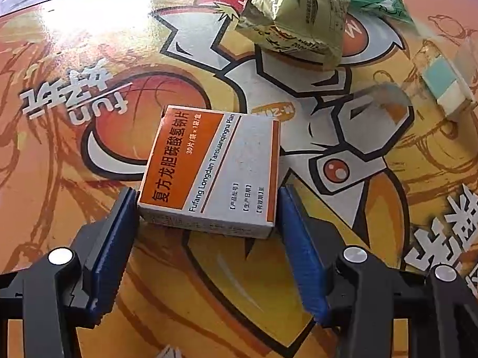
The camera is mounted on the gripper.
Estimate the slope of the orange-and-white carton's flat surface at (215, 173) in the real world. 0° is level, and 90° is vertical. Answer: 1°
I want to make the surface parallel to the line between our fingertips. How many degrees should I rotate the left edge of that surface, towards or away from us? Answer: turn it 1° towards us
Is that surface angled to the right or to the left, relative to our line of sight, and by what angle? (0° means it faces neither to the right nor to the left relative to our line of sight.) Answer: 1° to the right
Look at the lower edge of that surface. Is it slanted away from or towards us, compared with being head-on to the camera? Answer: towards us
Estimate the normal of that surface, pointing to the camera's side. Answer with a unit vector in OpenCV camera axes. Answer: x=0.08, y=-0.45, z=-0.89
